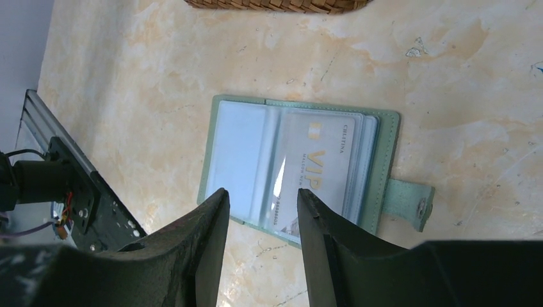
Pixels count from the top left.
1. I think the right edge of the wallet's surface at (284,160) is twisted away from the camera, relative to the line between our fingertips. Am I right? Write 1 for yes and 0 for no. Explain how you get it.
Normal (right, down, forward): x=-0.57, y=-0.03, z=-0.82
Line between the fingertips: x=1.00, y=0.01, z=0.01
Result: 0
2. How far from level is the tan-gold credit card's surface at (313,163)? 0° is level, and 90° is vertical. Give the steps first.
Normal (right, down, forward): x=-0.55, y=-0.04, z=-0.84
Up: x=-0.57, y=-0.03, z=-0.82
Result: 2°
